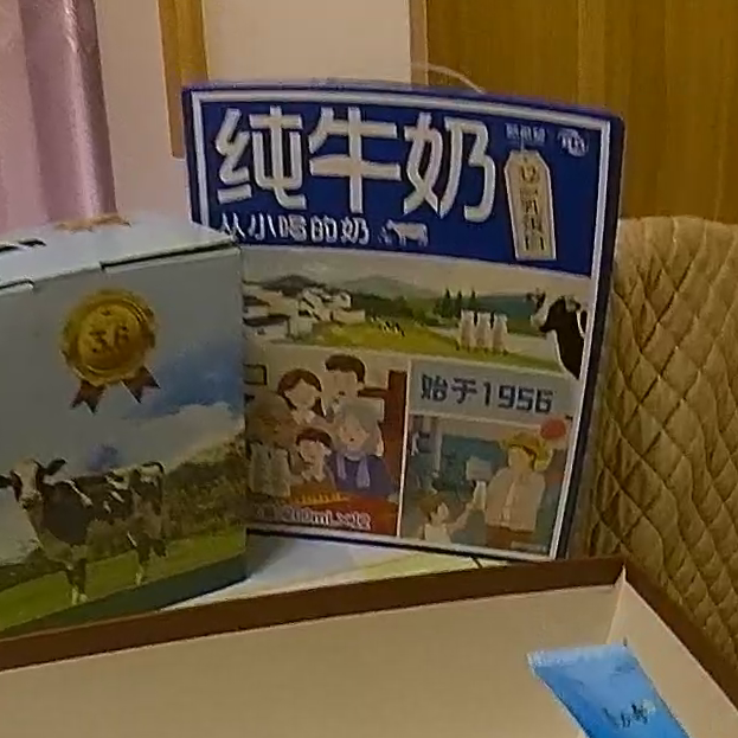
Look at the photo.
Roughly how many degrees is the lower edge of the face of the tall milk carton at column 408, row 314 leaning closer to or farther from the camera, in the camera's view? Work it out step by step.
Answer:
Normal (right, down, forward): x=-0.05, y=0.33, z=-0.94
Result: 16° farther
